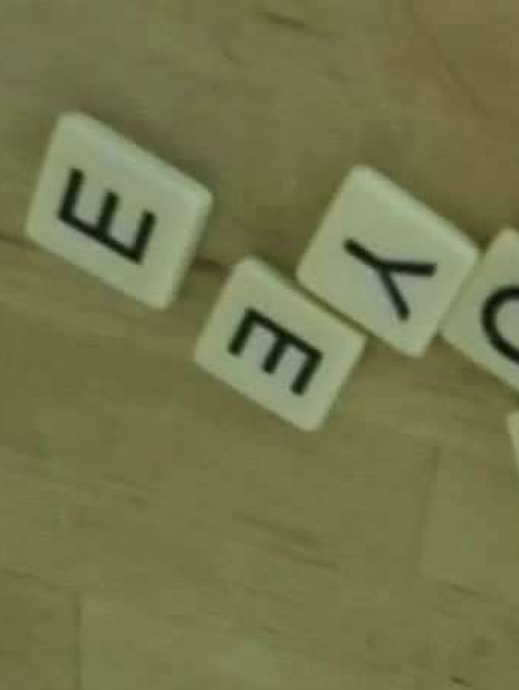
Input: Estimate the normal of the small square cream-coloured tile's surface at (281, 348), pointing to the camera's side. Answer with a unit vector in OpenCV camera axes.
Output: [-0.44, 0.35, -0.83]
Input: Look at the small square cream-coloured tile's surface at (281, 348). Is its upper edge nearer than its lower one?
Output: yes
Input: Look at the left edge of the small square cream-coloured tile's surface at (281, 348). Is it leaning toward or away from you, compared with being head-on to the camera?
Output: away
